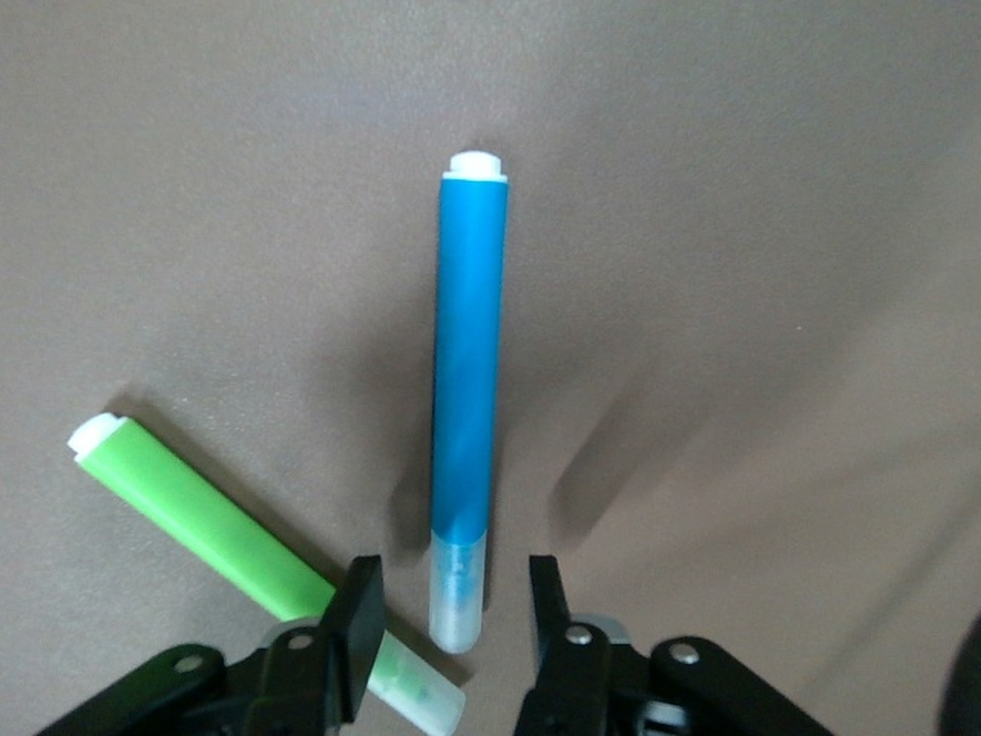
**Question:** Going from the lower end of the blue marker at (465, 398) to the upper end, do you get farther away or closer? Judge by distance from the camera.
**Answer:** Closer

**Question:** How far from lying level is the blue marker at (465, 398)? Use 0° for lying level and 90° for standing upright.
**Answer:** 1°

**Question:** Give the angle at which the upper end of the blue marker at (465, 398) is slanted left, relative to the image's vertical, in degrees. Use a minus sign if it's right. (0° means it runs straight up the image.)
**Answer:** -2

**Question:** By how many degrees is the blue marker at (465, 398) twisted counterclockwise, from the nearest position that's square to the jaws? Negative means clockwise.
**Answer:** -4

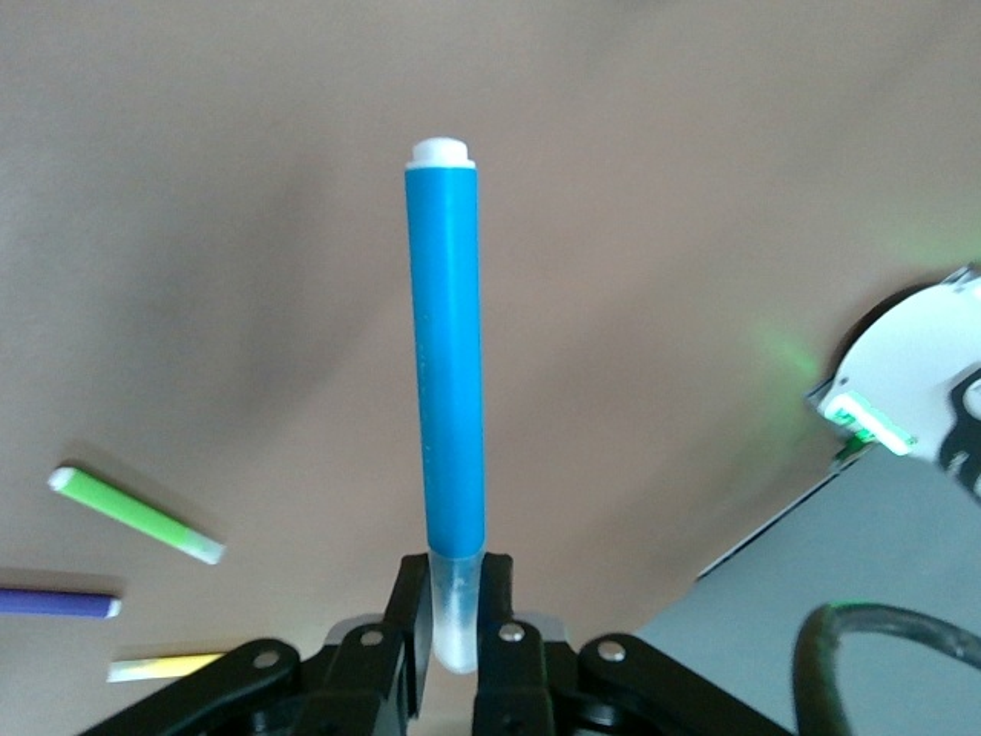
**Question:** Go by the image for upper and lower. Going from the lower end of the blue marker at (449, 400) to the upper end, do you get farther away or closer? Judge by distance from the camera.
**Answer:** Closer

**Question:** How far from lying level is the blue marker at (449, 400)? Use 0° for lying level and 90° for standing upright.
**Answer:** 19°

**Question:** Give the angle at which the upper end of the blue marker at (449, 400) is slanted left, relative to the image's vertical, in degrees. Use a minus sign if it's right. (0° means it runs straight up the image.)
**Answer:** 2

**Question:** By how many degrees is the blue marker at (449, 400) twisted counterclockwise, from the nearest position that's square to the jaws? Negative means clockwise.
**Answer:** 0

